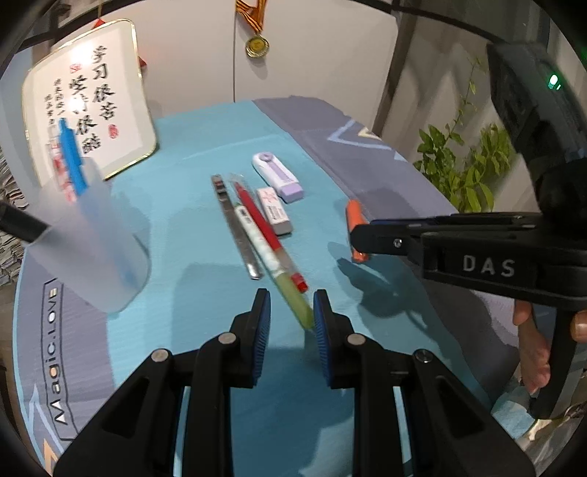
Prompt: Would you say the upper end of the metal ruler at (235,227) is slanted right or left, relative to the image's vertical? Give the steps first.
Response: Ends: upper (214,175); lower (258,279)
Result: left

